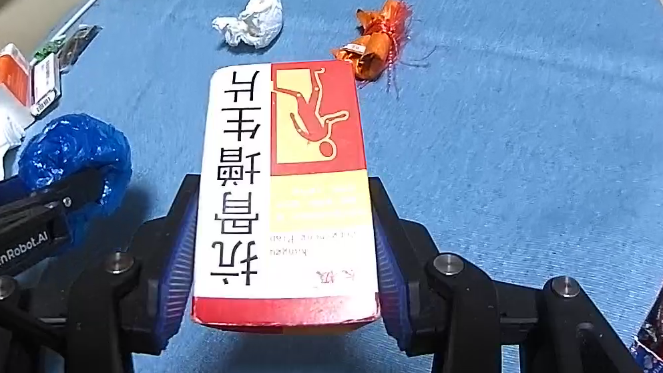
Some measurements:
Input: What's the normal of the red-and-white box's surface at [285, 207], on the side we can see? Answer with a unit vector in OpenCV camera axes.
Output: x=0.02, y=-0.36, z=-0.93
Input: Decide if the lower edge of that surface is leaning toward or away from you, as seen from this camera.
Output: Toward.
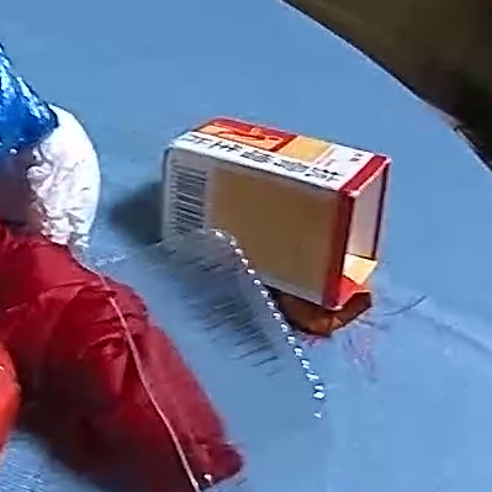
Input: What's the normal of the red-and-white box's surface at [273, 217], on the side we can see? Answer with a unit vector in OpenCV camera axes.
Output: x=-0.43, y=0.30, z=-0.85
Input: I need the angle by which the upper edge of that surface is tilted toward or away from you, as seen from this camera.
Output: 18 degrees toward.
